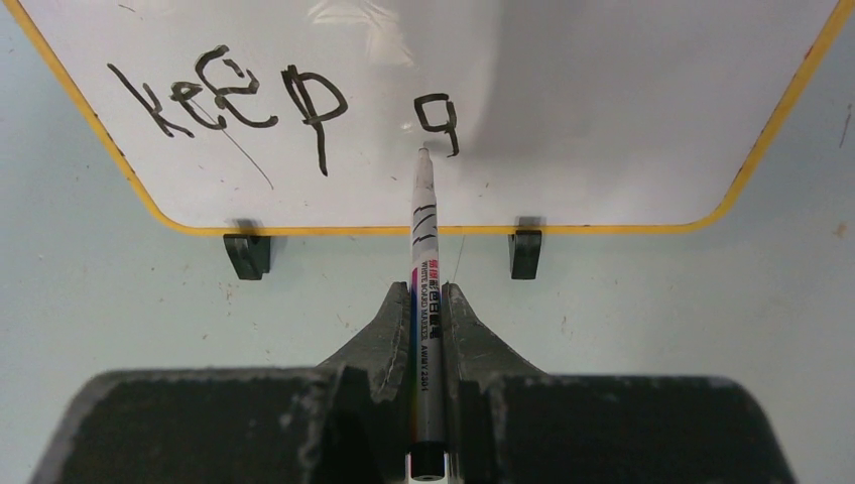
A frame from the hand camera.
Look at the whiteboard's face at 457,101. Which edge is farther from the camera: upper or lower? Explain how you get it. Normal (right, down, forward): (-0.08, 0.74, -0.67)
Result: Lower.
